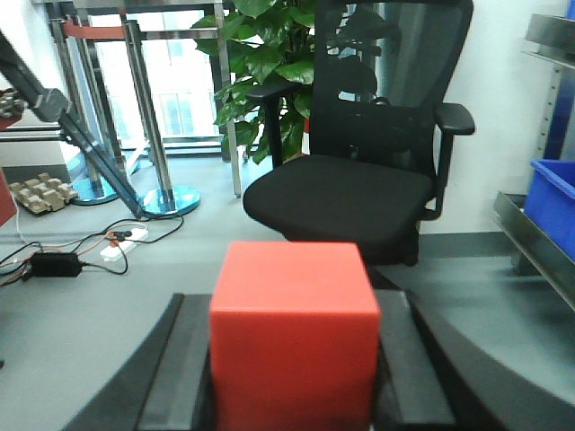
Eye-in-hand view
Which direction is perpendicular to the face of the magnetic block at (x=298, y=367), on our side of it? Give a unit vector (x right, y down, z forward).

[0.01, 0.41, -0.91]

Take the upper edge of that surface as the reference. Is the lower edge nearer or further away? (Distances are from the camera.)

Further away.

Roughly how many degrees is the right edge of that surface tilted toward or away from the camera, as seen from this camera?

2° away from the camera.

